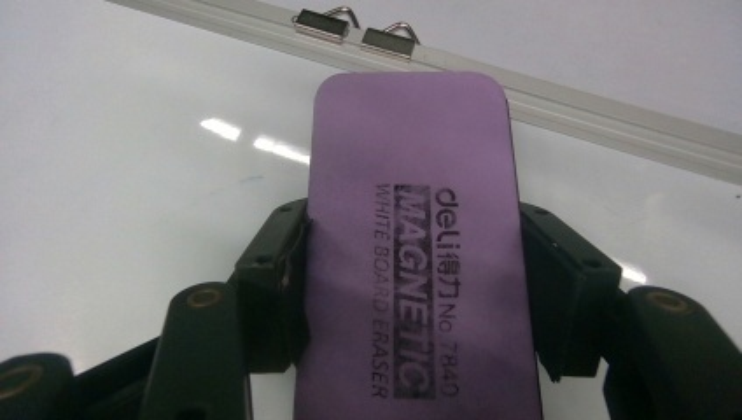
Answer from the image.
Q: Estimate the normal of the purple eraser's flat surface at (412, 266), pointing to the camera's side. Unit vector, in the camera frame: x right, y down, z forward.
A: [-0.05, -0.26, -0.96]
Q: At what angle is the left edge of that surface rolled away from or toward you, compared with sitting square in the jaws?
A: away by 3 degrees
